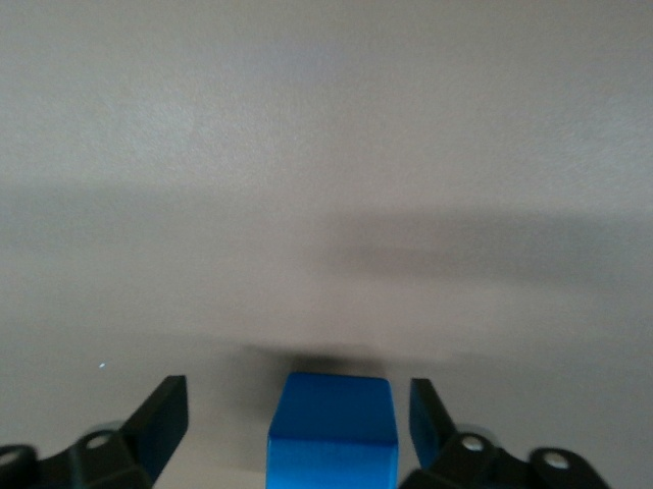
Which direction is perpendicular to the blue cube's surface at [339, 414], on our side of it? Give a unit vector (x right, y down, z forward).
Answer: [0.04, -0.98, -0.17]
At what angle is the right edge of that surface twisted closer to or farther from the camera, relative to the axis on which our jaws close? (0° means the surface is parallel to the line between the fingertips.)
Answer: Farther from the camera by 3°.
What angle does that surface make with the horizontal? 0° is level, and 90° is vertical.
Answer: 90°.
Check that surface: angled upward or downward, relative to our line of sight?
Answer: Upward.
